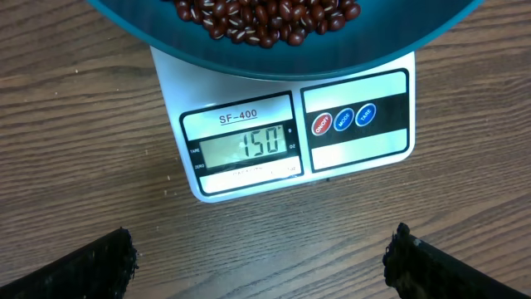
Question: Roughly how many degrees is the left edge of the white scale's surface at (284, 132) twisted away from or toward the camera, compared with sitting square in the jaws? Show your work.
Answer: Normal (right, down, forward): [0.09, 0.30, -0.95]
Line between the fingertips: [1.00, 0.01, -0.01]
Result: toward by 6°

